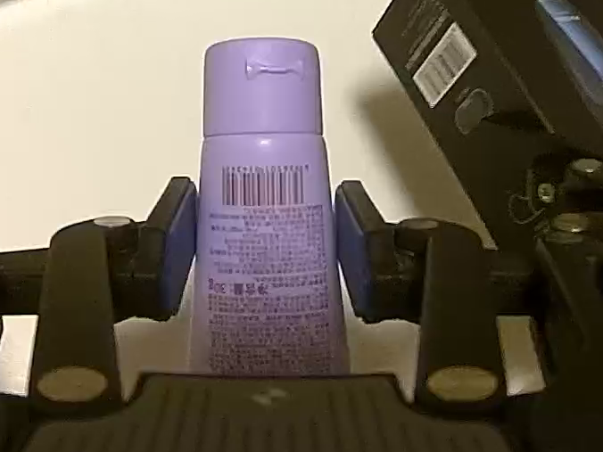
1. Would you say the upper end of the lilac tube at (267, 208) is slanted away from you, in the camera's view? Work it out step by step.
Ends: upper (261, 38); lower (274, 376)
Axis, lower to upper (right, down, forward): [-0.06, -0.96, 0.27]
Result: yes
